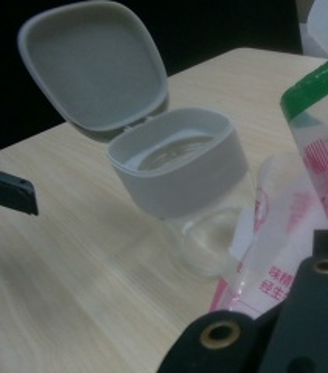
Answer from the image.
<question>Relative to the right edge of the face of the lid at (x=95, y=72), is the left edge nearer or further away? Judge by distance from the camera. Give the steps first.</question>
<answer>Normal (right, down, forward): [0.52, 0.31, -0.80]
Result: nearer</answer>
